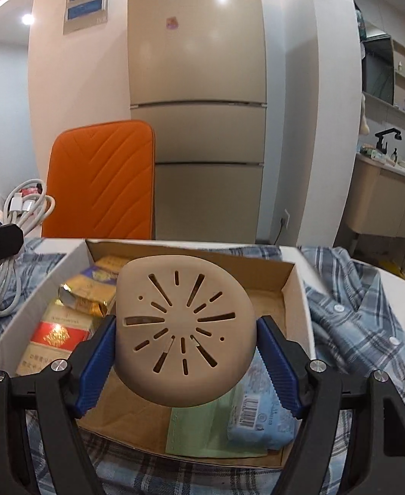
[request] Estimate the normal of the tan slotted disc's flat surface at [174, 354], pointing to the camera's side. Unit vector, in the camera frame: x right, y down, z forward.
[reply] (0.09, -0.55, -0.83)
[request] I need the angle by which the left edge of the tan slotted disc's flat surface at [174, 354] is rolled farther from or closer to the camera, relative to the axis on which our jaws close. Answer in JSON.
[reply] {"direction": "closer", "degrees": 2}
